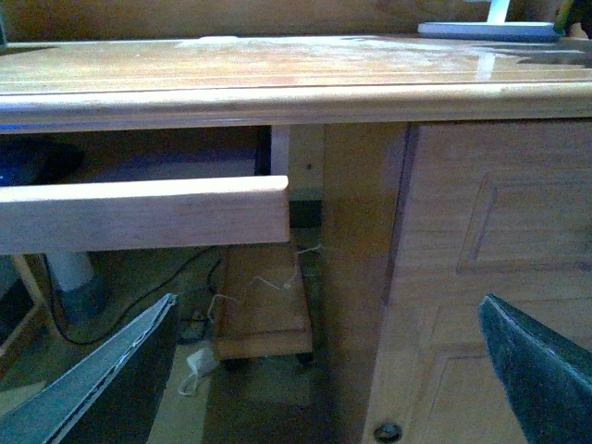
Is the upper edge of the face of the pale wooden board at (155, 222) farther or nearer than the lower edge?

nearer

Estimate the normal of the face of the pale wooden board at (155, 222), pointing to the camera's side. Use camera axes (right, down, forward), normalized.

[0.10, 0.37, -0.92]

